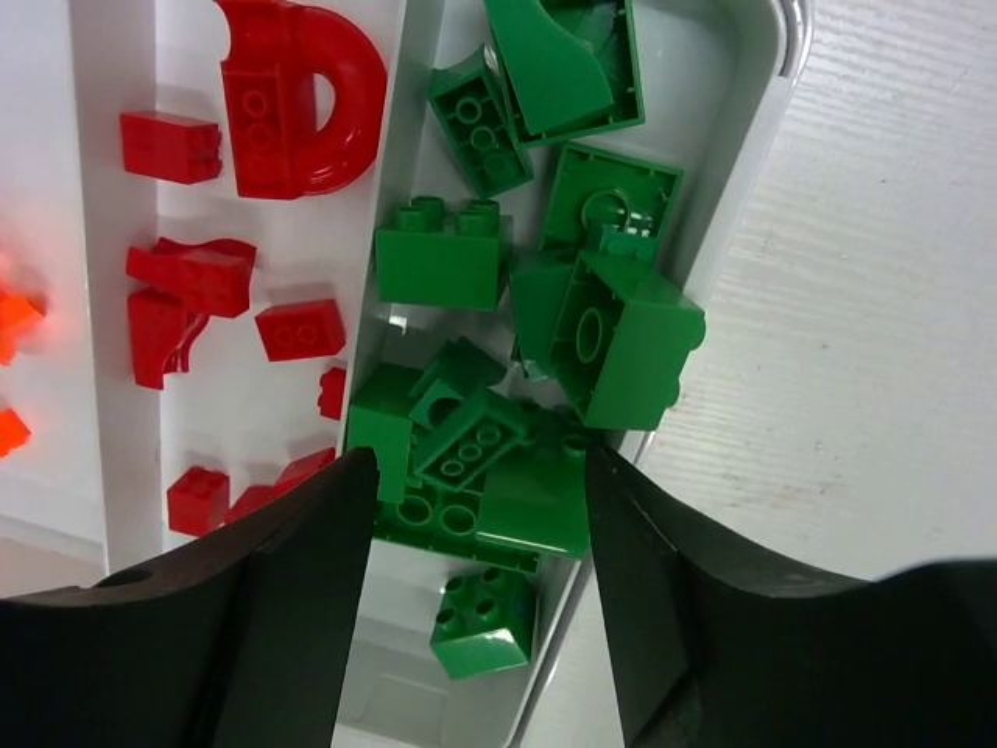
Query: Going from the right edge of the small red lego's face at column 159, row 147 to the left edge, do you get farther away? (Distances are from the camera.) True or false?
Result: true
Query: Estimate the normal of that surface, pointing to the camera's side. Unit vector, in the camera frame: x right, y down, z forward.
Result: x=-0.10, y=0.36, z=-0.93
